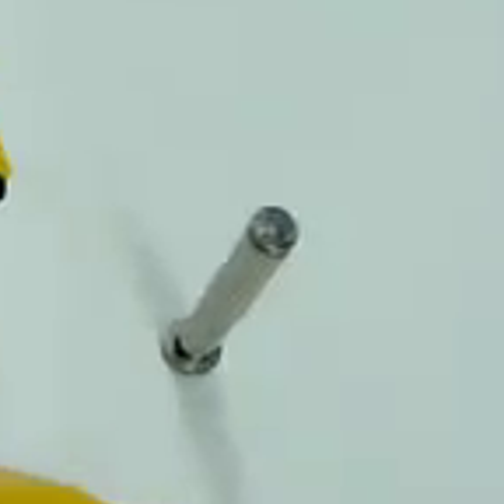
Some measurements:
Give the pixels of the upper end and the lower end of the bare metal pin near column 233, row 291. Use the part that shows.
column 287, row 211 and column 174, row 368
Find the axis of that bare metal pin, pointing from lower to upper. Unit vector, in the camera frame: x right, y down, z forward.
[0.38, -0.55, -0.75]
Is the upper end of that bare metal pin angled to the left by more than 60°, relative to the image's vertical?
no
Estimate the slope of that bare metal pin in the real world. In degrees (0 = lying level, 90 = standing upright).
89°
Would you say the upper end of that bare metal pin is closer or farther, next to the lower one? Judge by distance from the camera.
closer
